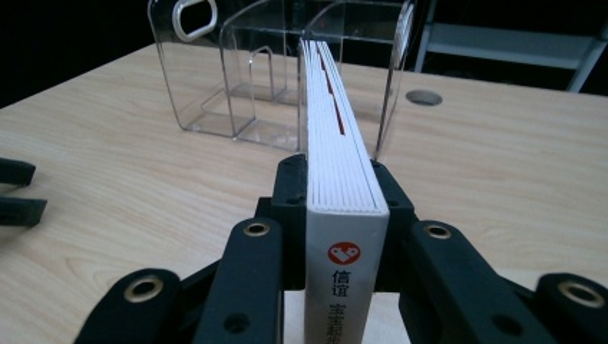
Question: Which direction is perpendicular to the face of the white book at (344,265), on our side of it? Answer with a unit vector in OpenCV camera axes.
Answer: x=-0.01, y=0.47, z=-0.88

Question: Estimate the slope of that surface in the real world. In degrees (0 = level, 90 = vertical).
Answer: 78 degrees

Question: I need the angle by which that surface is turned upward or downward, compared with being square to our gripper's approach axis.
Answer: downward by 10 degrees

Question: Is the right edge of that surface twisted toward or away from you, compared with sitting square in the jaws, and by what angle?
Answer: toward me by 1 degree

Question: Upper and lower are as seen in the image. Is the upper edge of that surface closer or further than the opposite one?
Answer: closer

